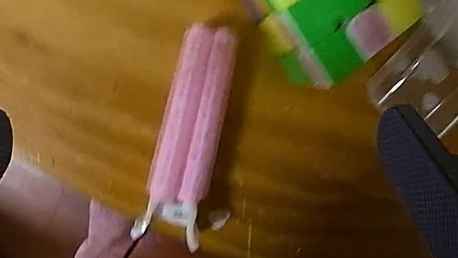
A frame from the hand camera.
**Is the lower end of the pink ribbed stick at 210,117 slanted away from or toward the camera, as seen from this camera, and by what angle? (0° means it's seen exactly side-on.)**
4 degrees away from the camera

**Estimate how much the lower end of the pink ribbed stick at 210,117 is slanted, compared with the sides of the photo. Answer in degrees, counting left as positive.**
13

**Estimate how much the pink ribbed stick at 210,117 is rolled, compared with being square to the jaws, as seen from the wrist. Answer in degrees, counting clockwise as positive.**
14

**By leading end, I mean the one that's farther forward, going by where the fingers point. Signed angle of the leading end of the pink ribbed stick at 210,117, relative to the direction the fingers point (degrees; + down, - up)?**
-62

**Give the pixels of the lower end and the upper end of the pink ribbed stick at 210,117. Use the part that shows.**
190,204 and 229,29

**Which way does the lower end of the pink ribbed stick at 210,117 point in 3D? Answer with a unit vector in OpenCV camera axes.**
[-0.21, 0.97, 0.08]

